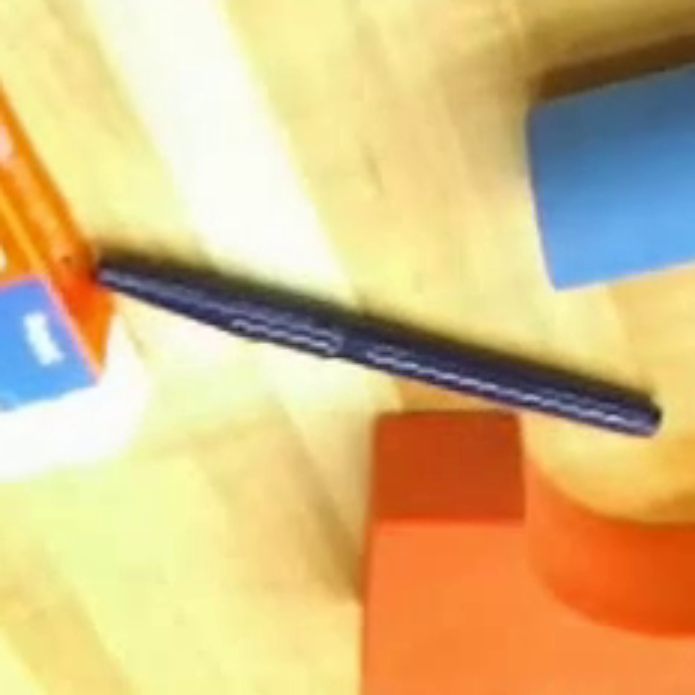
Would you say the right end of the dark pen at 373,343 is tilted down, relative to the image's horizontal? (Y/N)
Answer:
Y
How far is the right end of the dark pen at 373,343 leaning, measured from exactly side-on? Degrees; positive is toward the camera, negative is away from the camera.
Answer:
-14
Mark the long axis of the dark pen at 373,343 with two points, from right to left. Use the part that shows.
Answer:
661,421 and 95,268
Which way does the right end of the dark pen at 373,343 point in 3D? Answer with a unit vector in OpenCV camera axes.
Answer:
[0.93, 0.27, 0.23]
